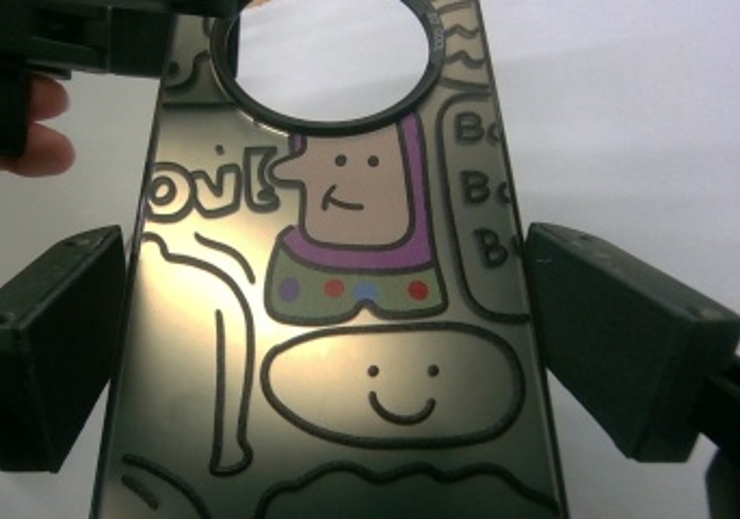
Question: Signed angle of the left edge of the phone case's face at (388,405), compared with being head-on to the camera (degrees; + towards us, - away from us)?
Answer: 11

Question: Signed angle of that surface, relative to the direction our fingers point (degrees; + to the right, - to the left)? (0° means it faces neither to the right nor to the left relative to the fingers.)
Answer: -2

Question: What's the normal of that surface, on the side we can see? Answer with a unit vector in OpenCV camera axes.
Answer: [0.15, -0.18, -0.97]

